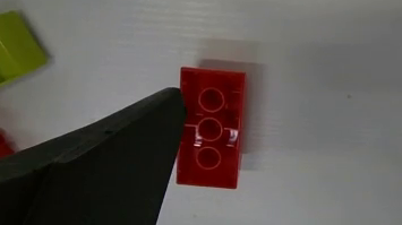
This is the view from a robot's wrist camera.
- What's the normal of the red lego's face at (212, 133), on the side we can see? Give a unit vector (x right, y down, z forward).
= x=-0.22, y=0.30, z=-0.93
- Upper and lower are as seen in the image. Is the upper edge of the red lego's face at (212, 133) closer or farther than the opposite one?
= Closer.
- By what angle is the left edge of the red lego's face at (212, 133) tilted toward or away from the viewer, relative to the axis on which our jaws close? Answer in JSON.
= {"direction": "toward", "degrees": 3}
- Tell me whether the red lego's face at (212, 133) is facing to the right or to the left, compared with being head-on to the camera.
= Left.
